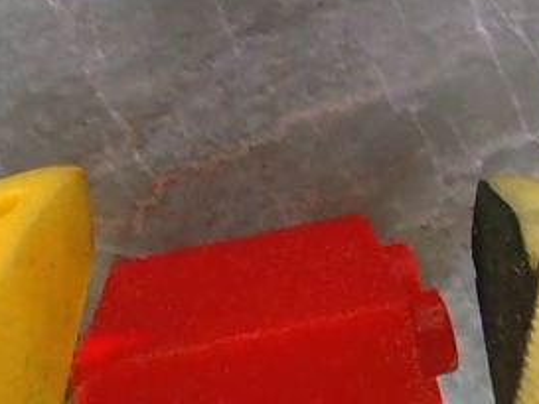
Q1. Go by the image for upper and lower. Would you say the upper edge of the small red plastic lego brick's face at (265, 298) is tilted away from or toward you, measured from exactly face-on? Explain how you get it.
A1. Normal (right, down, forward): [-0.16, -0.93, -0.32]
Result: away

